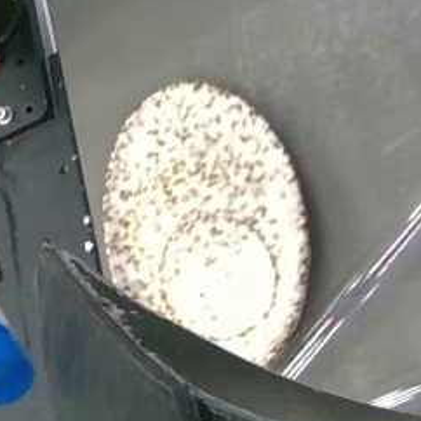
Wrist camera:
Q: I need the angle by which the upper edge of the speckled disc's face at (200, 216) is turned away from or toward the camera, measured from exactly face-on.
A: 9 degrees away from the camera.
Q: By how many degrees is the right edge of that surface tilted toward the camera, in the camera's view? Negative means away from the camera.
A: 25
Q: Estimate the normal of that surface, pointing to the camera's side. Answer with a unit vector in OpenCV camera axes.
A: x=-0.41, y=-0.15, z=-0.90
